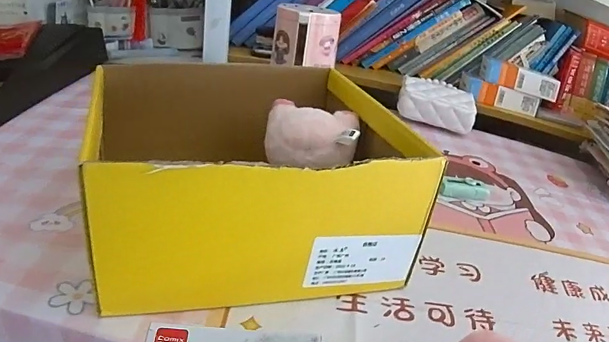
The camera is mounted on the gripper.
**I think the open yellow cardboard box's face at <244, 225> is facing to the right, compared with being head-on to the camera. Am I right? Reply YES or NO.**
YES

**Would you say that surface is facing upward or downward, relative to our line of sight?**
Downward

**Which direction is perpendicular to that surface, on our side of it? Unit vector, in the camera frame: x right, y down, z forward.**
(0.33, 0.47, -0.82)

